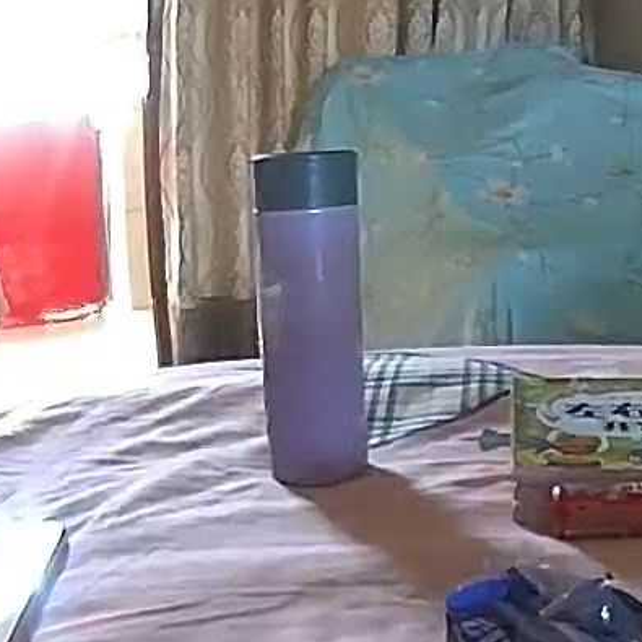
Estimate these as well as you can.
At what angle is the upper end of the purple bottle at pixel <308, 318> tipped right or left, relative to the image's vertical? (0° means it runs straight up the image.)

4 degrees left

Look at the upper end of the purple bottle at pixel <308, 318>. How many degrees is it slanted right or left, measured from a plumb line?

0 degrees

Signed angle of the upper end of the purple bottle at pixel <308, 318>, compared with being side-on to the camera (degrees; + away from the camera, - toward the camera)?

-6

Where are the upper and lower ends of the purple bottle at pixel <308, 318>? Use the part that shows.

<300, 152> and <321, 485>

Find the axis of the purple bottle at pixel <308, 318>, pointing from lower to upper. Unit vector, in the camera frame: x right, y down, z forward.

[-0.07, -0.99, -0.11]

